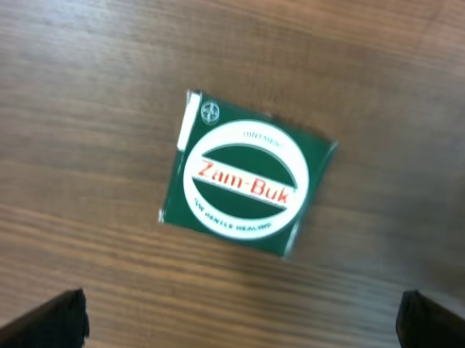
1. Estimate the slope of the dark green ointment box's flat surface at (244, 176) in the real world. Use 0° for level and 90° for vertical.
2°
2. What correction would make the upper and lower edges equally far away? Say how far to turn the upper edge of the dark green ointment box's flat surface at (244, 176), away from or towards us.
Turn it away from us by 19°
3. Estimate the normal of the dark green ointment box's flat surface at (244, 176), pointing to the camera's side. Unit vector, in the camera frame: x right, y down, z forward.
[-0.03, 0.32, -0.95]
